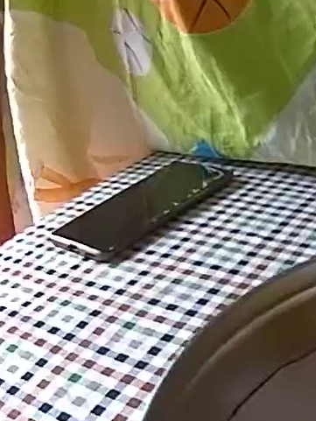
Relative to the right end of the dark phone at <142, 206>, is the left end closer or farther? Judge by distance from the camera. closer
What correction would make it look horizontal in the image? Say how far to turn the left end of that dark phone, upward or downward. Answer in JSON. {"turn": "up", "degrees": 29}
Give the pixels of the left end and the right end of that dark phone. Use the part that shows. <61, 255> and <226, 161>
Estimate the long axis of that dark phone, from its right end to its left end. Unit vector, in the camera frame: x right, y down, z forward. x=-0.72, y=0.39, z=-0.57
